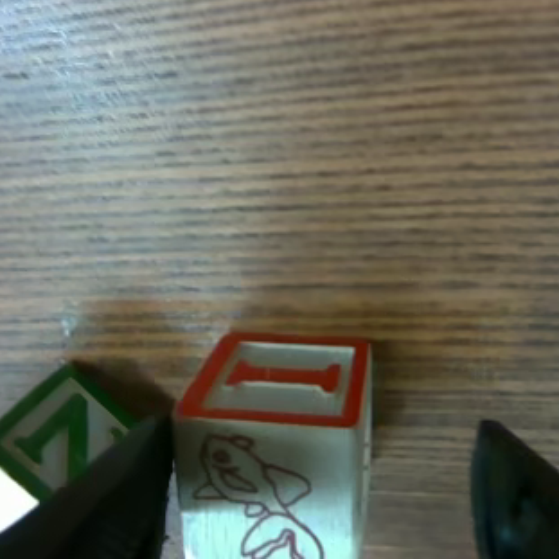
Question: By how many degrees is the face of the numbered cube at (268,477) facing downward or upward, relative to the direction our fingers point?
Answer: up by 12°

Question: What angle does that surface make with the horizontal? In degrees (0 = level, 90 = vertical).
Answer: 5°

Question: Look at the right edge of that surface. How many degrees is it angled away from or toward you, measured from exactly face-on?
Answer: toward by 11°

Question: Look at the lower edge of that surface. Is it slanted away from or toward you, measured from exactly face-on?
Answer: away

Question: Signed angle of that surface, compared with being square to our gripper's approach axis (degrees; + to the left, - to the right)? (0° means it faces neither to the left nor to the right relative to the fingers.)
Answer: 4

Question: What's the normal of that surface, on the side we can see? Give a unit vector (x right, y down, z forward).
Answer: x=-0.14, y=0.30, z=-0.94

